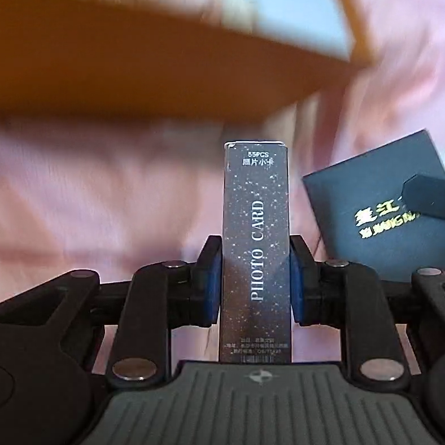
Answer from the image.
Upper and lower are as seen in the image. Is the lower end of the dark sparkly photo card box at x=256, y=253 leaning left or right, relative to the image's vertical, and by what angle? Right by 2°.
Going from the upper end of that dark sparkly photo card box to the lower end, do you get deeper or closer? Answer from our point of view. Closer.
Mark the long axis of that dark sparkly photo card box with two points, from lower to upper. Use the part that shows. x=260, y=365 and x=252, y=140
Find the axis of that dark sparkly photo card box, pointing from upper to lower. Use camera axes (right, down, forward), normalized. x=0.00, y=0.96, z=-0.29
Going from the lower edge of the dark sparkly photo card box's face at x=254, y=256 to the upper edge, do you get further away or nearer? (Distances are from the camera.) Further away.
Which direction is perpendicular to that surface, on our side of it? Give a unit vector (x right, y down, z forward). x=-0.04, y=-0.29, z=-0.96
